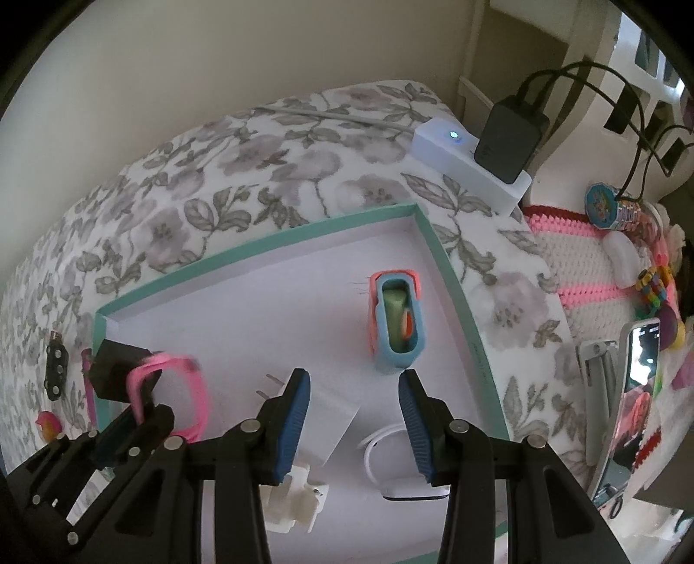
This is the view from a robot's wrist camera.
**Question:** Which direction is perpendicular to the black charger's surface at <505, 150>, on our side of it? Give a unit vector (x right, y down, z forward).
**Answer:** (-0.66, 0.72, -0.20)

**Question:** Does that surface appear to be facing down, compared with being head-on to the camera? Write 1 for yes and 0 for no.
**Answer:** 1

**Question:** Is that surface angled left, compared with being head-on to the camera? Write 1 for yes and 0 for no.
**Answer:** 1

